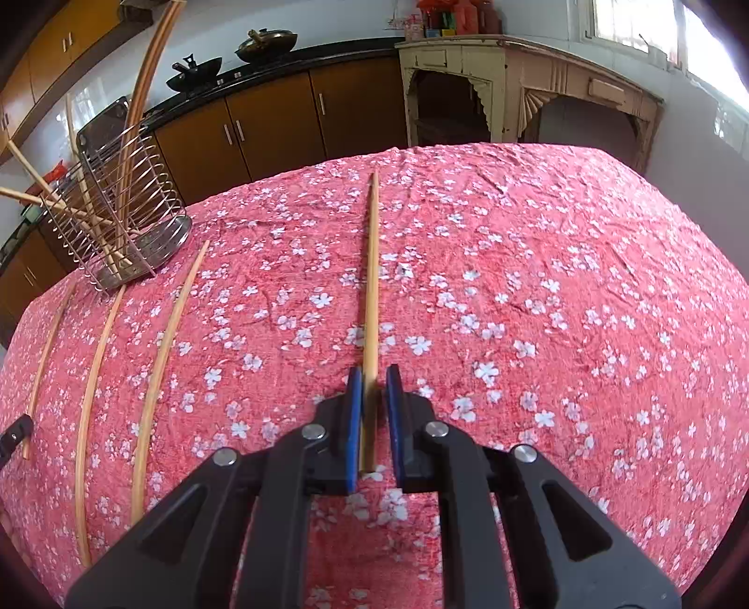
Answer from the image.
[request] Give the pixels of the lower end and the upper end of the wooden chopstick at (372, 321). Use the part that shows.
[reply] (369, 472) and (375, 170)
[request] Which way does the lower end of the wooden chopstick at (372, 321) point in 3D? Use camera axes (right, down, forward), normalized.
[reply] x=-0.01, y=0.76, z=-0.65
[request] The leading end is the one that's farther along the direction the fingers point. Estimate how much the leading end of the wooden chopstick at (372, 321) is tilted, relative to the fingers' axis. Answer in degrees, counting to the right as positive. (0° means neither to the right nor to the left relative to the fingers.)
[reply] 1
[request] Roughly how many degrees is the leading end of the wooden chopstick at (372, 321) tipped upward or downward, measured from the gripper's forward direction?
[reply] up by 35°
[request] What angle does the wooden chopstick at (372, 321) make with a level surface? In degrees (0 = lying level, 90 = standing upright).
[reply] 0°
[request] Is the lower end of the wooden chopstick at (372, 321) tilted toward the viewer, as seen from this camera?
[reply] yes
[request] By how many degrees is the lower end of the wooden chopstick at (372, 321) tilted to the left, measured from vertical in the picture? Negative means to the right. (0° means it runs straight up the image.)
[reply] 1
